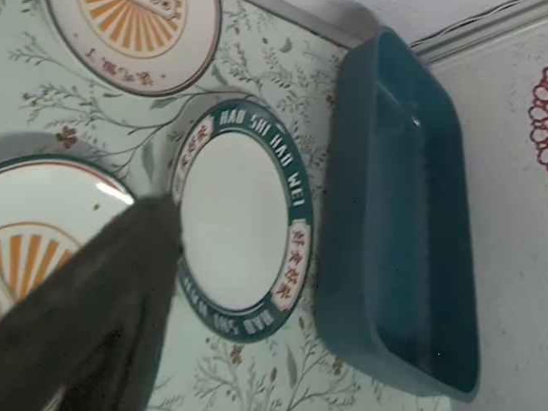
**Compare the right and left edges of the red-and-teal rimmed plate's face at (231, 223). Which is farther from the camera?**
the right edge

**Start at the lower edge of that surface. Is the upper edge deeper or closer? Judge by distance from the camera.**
deeper

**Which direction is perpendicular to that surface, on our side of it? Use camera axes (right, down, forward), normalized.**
(0.76, -0.17, -0.62)

